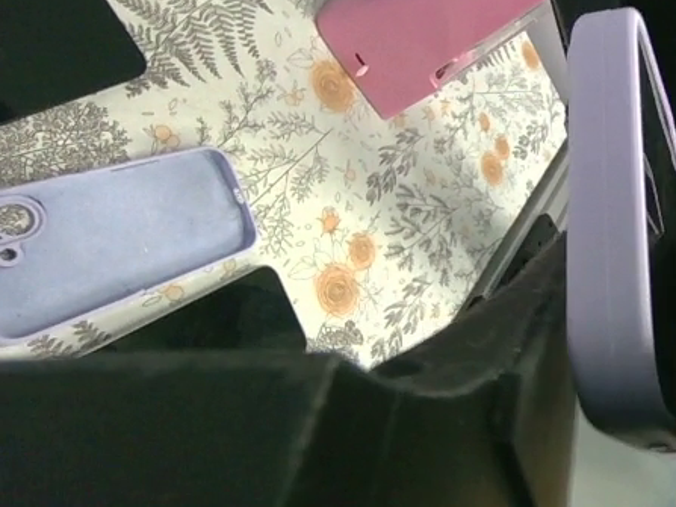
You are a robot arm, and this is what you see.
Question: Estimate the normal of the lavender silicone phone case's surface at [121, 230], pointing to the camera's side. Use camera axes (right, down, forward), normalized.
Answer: x=0.66, y=-0.17, z=-0.73

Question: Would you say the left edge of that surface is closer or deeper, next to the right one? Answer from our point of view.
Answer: closer

